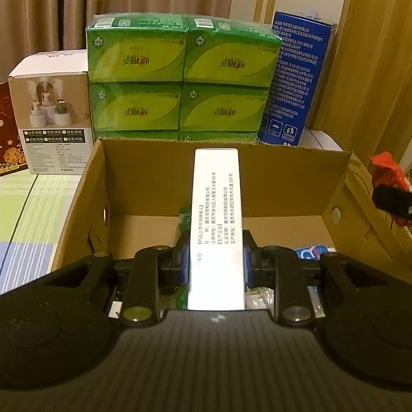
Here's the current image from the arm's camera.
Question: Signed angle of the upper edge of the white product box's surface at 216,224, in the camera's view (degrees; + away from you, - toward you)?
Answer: 26

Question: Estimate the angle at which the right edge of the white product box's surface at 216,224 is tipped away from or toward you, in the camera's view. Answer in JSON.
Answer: {"direction": "toward", "degrees": 2}

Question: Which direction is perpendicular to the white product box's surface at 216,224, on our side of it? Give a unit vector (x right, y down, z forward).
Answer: x=-0.07, y=-0.50, z=-0.87

